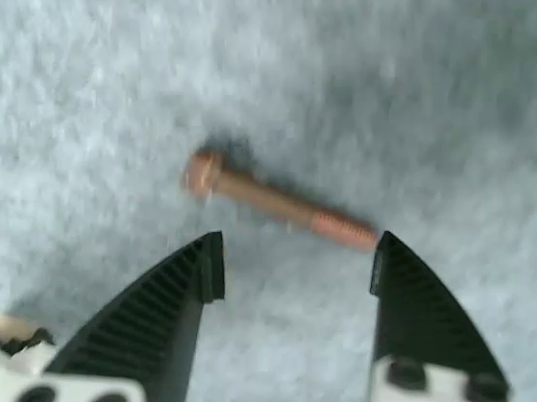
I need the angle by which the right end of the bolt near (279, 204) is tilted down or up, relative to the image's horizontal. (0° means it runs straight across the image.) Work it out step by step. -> Ends: right (377, 245); left (186, 165)
Result: Down by 23 deg
